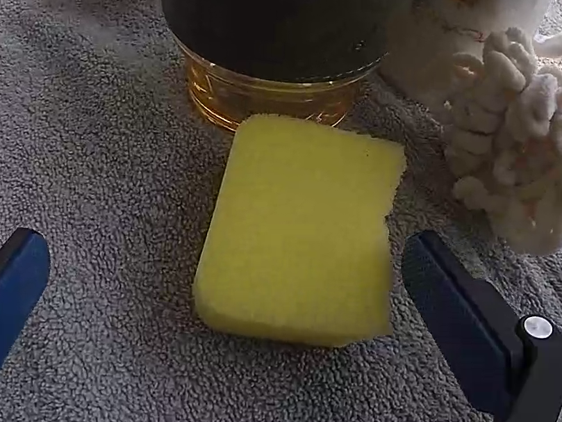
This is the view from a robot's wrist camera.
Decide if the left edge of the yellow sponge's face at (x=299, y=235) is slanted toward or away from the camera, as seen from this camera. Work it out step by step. Normal (right, down, forward): [0.19, -0.45, -0.87]
Result: Toward the camera.
